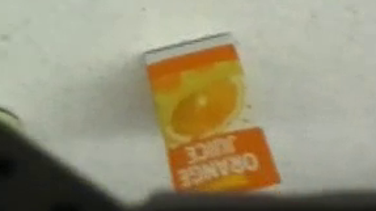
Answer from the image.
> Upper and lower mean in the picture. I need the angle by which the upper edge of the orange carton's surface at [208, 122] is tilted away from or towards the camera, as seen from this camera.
34 deg away from the camera
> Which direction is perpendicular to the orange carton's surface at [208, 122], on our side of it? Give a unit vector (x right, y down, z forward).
[-0.16, -0.57, -0.81]
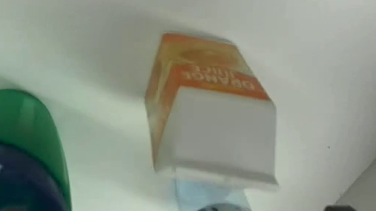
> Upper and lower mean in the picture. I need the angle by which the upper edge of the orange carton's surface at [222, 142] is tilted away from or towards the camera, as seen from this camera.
24 deg away from the camera
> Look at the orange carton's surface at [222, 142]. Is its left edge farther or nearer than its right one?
Nearer
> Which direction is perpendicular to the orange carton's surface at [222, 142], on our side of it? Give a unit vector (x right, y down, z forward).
[0.25, -0.44, -0.86]
